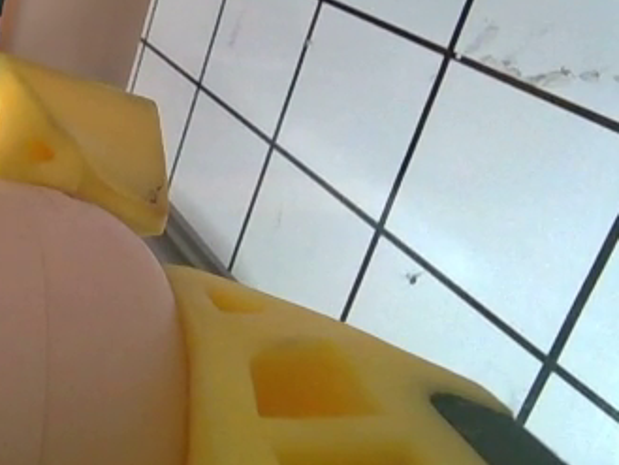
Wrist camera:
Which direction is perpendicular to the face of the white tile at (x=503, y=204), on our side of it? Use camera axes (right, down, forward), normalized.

(-0.76, 0.00, -0.65)

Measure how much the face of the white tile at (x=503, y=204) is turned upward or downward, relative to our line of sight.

1° up

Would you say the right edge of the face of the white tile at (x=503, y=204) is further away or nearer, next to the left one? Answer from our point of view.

Nearer

